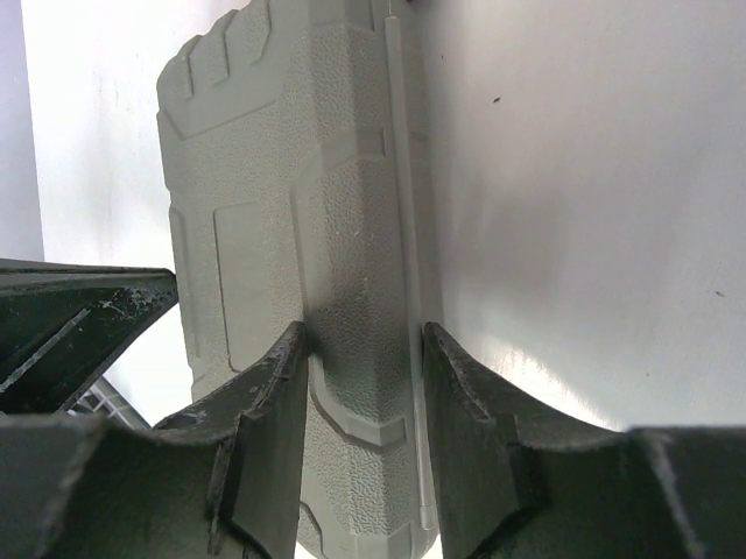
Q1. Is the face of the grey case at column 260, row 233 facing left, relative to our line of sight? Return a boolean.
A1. true

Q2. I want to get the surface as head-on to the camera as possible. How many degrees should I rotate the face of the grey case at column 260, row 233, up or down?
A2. turn it 4 deg up

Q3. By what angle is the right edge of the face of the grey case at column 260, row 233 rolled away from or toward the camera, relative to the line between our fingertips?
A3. 43 deg toward the camera

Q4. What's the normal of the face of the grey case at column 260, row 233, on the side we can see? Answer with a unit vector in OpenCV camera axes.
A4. x=-0.68, y=0.10, z=-0.73

